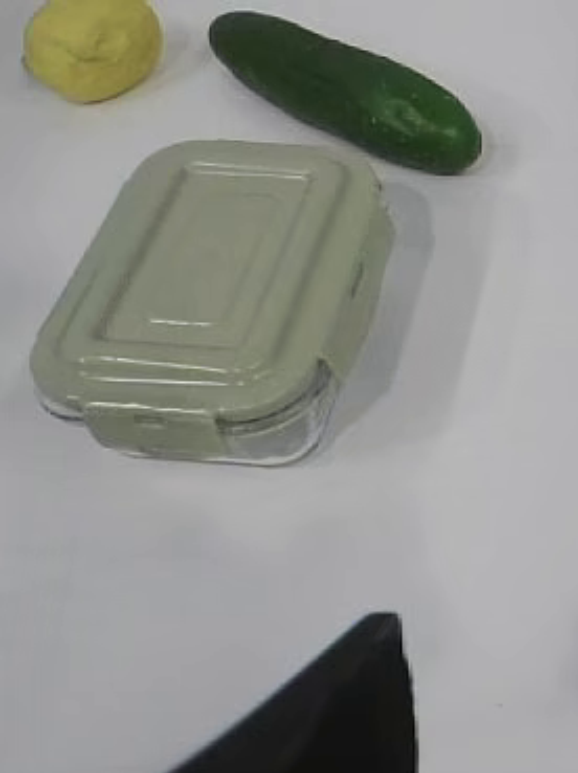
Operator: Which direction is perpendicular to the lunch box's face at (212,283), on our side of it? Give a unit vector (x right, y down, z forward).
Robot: [-0.24, -0.63, -0.74]
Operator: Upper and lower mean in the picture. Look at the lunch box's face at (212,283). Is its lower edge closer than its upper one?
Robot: yes
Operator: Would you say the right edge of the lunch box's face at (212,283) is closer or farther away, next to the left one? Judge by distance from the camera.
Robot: closer
